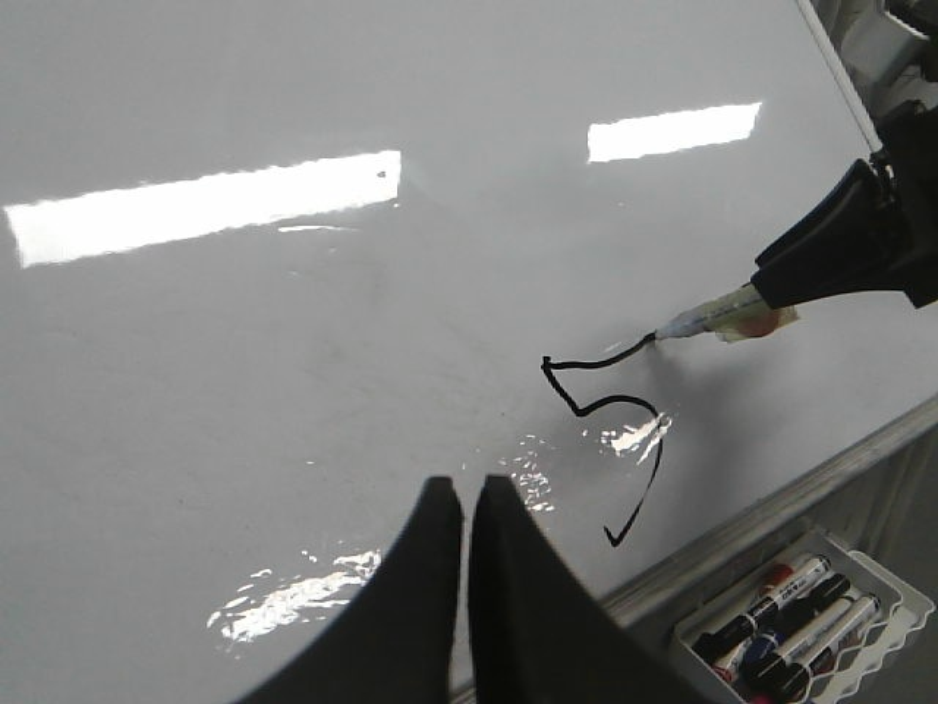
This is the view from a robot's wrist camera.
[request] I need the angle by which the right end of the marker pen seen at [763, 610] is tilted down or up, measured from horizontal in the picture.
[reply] up by 37 deg
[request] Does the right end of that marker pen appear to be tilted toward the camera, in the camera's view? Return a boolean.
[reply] false
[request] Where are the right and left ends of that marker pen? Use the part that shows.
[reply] [828, 560] and [700, 658]
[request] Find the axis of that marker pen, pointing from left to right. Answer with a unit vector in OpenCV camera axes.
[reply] x=0.80, y=-0.24, z=0.55
